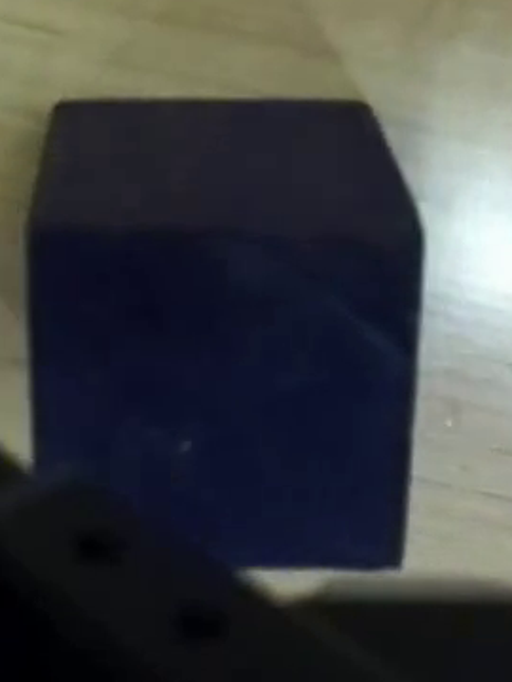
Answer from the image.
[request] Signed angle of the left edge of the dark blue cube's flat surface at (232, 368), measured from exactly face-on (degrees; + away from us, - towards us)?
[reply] -1
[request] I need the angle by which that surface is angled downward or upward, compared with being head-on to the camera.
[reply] 26° down.
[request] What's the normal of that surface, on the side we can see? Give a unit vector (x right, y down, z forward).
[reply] x=0.02, y=0.42, z=-0.91
